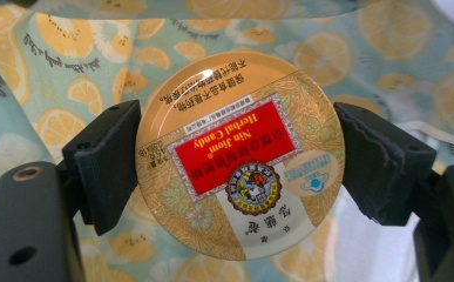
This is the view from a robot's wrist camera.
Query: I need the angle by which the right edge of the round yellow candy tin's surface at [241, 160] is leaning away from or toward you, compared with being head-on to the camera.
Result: Away by 4°
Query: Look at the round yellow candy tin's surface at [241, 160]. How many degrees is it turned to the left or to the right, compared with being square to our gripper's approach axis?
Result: Left by 1°
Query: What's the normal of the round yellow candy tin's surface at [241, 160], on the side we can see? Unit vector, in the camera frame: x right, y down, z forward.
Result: [0.02, 0.04, -1.00]
